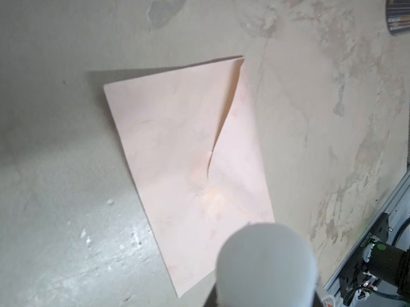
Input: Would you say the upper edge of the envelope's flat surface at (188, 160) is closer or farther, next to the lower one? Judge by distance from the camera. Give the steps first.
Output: Normal (right, down, forward): [0.48, 0.16, -0.86]
Result: Closer.
